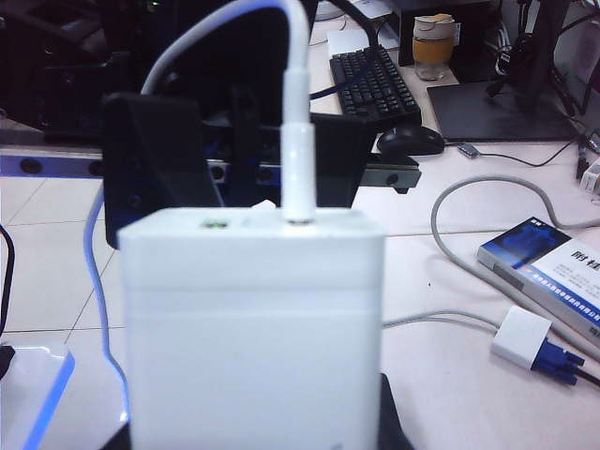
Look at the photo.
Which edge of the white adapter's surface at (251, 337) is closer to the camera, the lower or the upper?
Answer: the upper edge
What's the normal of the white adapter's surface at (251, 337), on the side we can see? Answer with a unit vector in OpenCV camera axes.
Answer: x=0.04, y=0.17, z=-0.98
